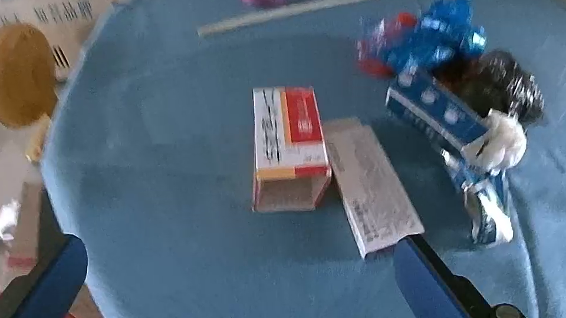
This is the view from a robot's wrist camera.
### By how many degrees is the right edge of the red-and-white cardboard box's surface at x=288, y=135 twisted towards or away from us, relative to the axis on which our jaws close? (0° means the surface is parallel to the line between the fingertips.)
6° towards us

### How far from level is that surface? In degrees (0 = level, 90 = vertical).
1°

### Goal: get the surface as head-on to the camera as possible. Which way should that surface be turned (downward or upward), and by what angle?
Turn it 40° downward

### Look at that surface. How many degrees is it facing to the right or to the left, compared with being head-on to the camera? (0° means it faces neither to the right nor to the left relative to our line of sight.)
1° to the right

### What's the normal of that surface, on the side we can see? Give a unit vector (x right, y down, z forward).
[0.01, -0.59, -0.81]

